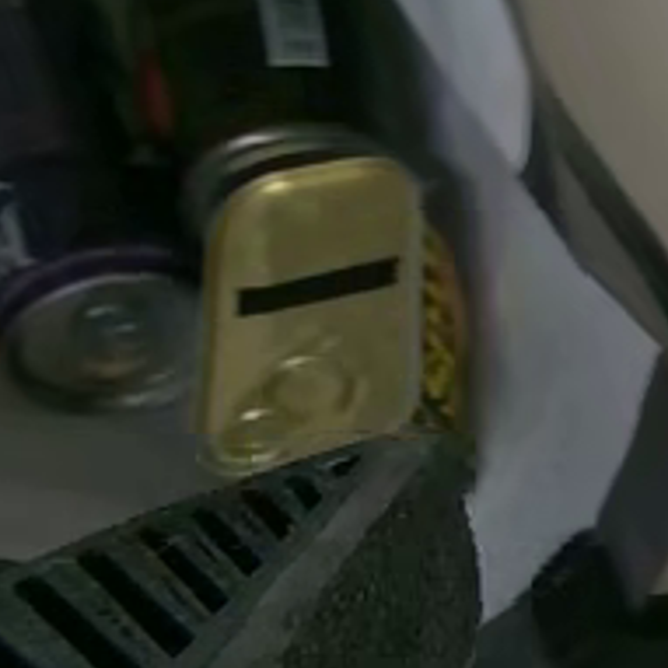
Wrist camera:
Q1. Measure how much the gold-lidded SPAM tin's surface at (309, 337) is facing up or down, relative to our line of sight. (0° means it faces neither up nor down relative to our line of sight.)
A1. Up by 38°.

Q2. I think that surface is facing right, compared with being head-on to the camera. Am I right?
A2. Nope.

